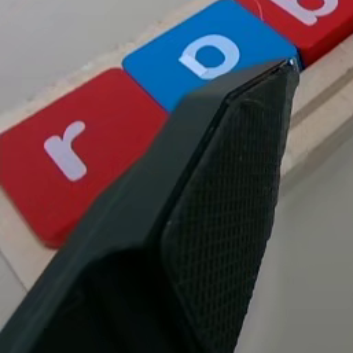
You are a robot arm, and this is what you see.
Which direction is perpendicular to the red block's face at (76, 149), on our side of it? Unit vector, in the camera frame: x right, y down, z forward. (-0.33, -0.49, -0.80)
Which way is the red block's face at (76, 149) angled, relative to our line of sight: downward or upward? up
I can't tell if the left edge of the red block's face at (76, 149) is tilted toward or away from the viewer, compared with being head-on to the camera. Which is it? away
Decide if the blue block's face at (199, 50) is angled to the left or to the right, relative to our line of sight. left
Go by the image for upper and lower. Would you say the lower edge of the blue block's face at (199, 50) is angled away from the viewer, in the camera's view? no
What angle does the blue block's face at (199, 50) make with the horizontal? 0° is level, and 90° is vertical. 2°
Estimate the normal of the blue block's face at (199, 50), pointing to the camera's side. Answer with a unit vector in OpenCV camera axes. (-0.34, -0.50, -0.80)
